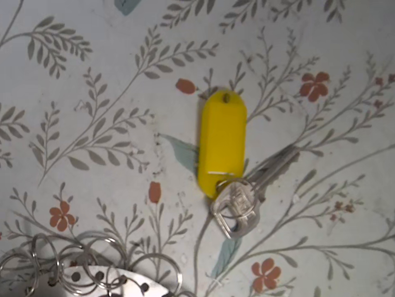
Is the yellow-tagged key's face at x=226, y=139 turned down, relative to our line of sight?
no

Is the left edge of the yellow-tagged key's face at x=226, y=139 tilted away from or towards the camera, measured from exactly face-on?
towards

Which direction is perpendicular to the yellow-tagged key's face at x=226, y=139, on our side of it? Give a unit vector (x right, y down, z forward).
x=0.53, y=-0.21, z=-0.82

